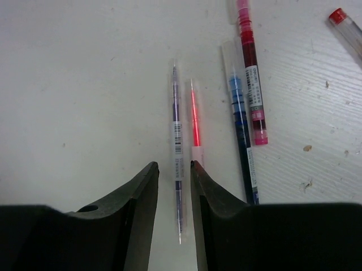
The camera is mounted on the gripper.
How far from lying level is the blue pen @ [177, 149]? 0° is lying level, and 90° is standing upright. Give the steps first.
Ends: lower [181, 243]; upper [174, 59]
Axis, upper to lower (right, down, forward): x=0.04, y=1.00, z=0.01
Up: x=-0.30, y=0.02, z=-0.95
Result: 1°
